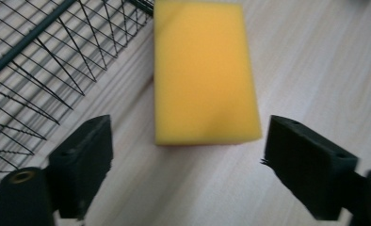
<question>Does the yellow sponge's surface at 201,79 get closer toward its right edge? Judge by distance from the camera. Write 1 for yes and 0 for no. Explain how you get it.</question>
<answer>Normal (right, down, forward): x=0.17, y=-0.26, z=-0.95
Result: 0</answer>
